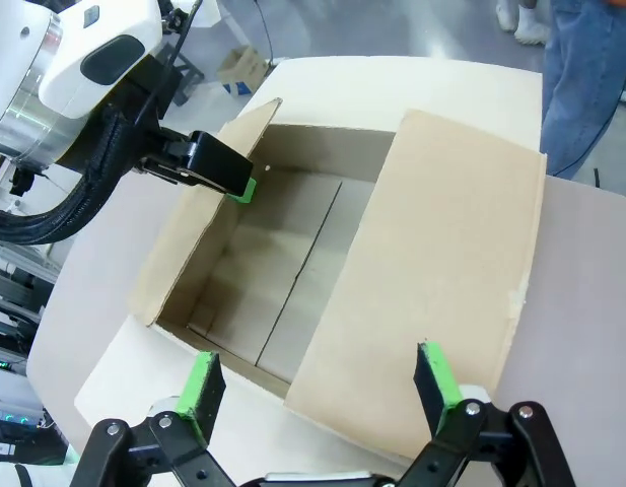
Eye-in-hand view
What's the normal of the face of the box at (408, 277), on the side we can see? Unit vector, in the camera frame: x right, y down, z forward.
[-0.14, -0.33, -0.93]
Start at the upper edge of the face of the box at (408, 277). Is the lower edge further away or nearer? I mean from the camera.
Nearer.
